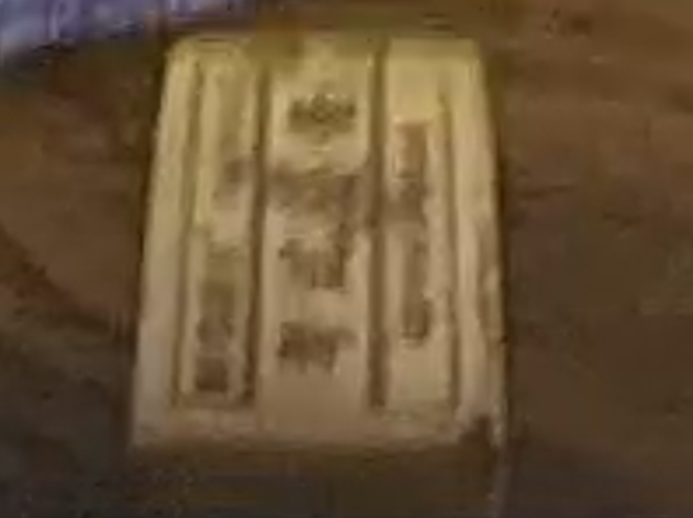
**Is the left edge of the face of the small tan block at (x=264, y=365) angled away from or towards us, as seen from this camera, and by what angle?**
6 deg away from us

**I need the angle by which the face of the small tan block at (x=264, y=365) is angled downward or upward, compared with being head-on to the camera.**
33 deg upward

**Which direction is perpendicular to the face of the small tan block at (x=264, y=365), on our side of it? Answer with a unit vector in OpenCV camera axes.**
x=-0.06, y=-0.58, z=-0.81

